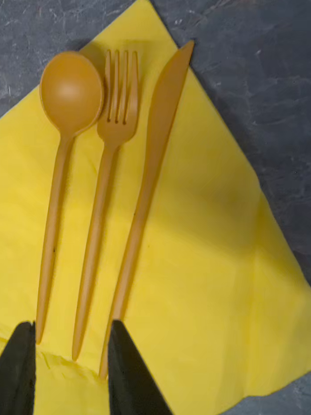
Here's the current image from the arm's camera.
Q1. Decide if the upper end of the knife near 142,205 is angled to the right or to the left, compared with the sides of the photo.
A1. right

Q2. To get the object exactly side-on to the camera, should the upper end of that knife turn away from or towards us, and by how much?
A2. turn it 11° away from us

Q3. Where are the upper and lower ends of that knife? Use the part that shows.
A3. 181,39 and 101,378

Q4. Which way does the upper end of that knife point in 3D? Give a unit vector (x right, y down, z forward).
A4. [0.25, -0.96, -0.15]

